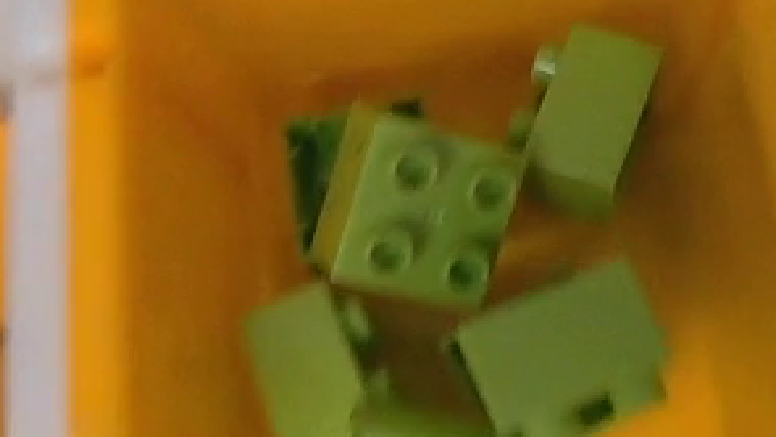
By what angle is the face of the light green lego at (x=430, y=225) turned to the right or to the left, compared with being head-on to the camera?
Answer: 12° to the right.
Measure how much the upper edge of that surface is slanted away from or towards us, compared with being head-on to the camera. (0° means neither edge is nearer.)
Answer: 6° away from us.
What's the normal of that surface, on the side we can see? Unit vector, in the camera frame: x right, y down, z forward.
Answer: [0.16, -0.10, -0.98]
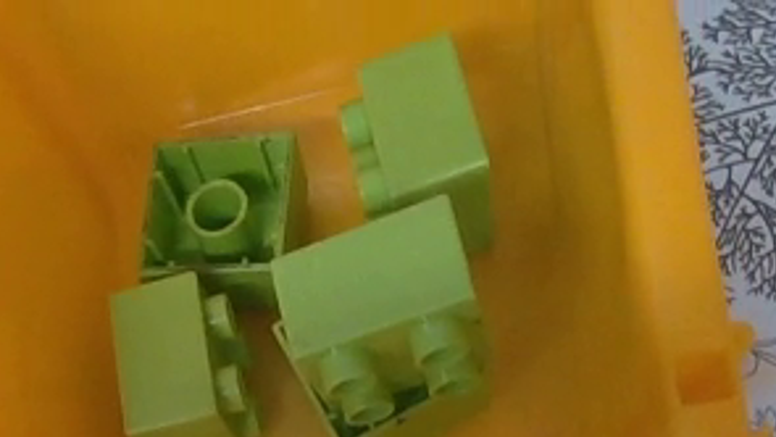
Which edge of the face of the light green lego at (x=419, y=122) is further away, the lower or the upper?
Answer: The upper edge.
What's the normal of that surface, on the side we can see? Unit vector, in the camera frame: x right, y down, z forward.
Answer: [-0.13, -0.51, -0.85]
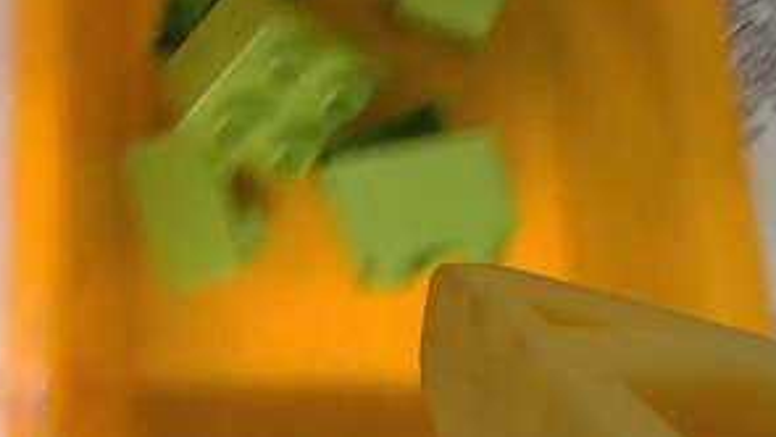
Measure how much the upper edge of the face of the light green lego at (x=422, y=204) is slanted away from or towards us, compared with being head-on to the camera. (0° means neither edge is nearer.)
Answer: 8° towards us.
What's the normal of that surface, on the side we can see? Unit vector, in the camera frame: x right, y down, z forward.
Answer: [0.08, 0.15, -0.99]
